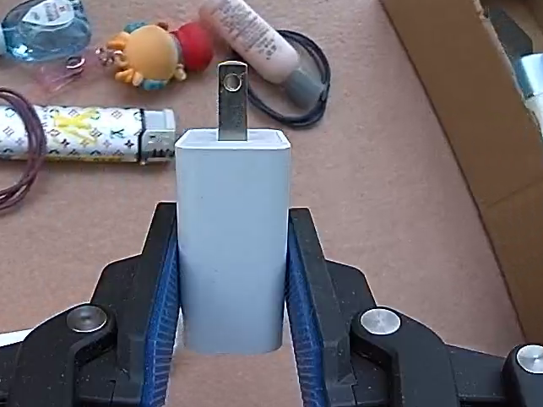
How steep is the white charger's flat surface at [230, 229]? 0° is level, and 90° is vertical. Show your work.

Normal (right, down, forward): [-0.02, 0.13, -0.99]
Up: [0.39, -0.28, -0.88]
Result: 34 degrees.

